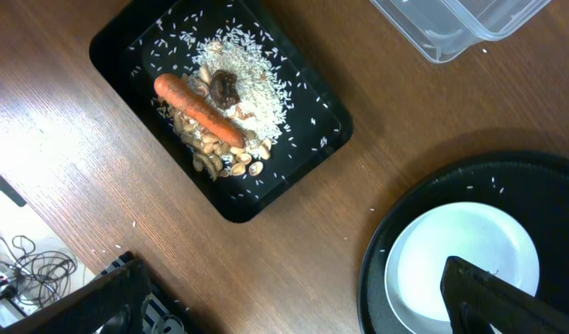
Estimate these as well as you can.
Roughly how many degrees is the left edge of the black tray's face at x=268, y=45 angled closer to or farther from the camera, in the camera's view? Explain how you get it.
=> Normal (right, down, forward): (-0.08, 0.10, -0.99)
Result: 8° farther from the camera
